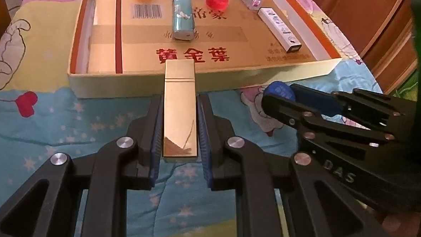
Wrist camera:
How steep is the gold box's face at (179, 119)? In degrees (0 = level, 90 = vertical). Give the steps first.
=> Normal (right, down, forward): x=0.13, y=-0.27, z=-0.95
Up: x=0.30, y=-0.44, z=-0.85
Result: 15°.
